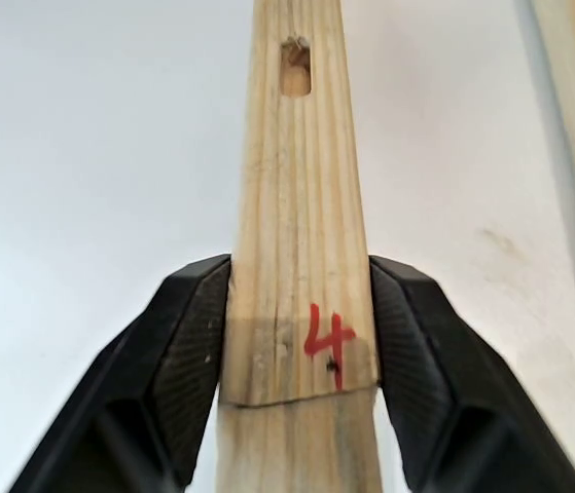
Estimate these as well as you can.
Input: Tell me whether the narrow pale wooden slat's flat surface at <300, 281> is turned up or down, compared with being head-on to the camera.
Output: up
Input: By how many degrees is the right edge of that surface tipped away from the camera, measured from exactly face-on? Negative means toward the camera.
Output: -1
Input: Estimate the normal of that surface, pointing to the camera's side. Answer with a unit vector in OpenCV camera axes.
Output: x=-0.06, y=-0.37, z=-0.93
